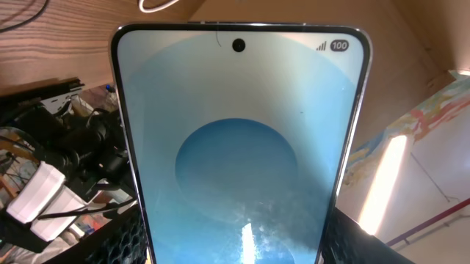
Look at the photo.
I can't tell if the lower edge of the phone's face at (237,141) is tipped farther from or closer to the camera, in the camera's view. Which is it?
farther
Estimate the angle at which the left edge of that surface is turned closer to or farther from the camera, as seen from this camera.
1° closer
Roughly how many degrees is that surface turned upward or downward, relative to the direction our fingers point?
4° up
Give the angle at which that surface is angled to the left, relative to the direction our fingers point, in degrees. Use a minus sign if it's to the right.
0
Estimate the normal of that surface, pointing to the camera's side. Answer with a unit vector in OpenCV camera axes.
x=0.00, y=0.37, z=-0.93
